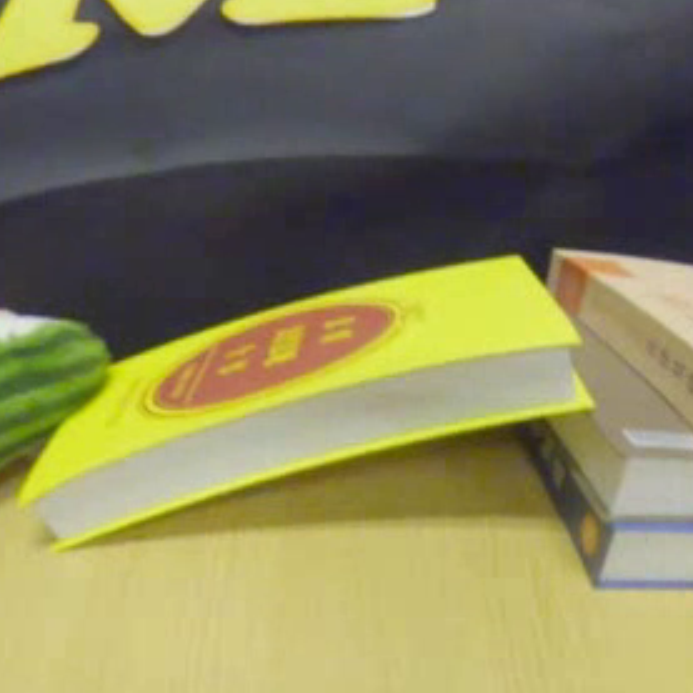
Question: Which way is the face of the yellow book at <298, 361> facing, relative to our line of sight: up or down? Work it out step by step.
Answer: Normal (right, down, forward): [-0.33, -0.88, -0.35]
Result: up

